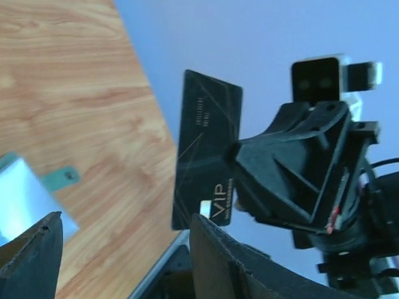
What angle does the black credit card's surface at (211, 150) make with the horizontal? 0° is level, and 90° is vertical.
35°.

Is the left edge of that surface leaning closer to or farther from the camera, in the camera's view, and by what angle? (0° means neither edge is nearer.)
Closer by 42°.

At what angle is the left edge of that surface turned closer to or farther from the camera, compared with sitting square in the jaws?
Closer by 28°.

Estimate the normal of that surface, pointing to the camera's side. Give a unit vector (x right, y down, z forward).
(0.64, 0.03, -0.76)

